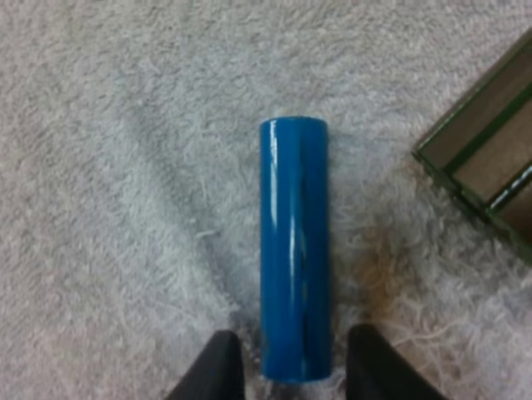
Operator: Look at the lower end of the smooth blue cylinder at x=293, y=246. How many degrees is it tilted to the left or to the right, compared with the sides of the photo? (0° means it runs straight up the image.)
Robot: right by 2 degrees
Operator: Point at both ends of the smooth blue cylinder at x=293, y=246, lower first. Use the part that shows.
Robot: x=297, y=382 and x=289, y=117
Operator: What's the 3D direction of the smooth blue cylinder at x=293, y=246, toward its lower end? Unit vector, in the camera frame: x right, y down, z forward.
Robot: x=0.02, y=0.99, z=-0.11
